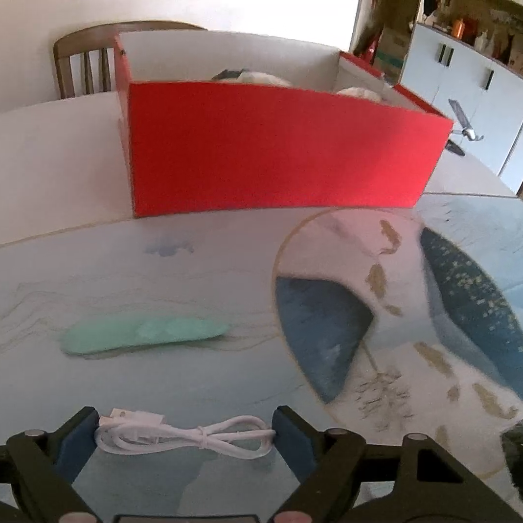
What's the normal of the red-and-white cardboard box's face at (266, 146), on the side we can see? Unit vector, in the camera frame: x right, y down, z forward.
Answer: (0.30, 0.74, -0.60)
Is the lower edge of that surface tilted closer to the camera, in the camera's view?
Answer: nope
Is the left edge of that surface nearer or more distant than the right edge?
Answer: nearer
